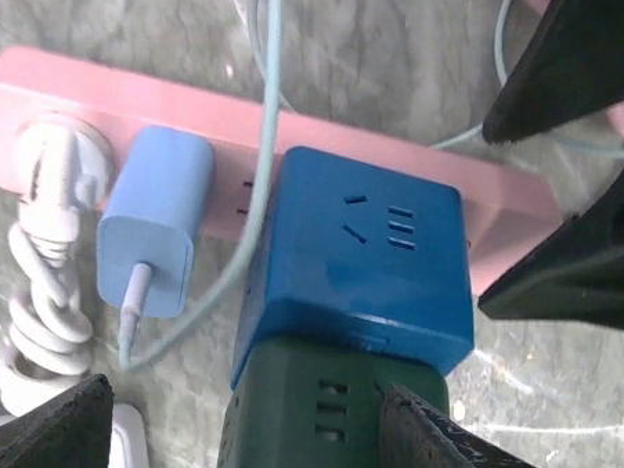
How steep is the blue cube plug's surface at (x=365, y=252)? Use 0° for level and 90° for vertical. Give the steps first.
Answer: Normal (right, down, forward): [0.28, -0.63, -0.73]
Up: [0.07, -0.01, -1.00]
Result: 41°
